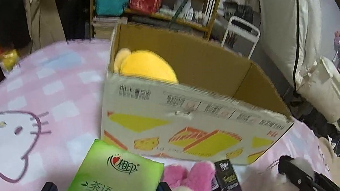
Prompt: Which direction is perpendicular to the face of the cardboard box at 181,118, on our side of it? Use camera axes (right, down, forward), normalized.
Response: [0.13, 0.66, -0.74]

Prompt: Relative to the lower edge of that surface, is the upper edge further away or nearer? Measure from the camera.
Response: Nearer

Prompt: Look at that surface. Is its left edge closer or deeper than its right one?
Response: Closer

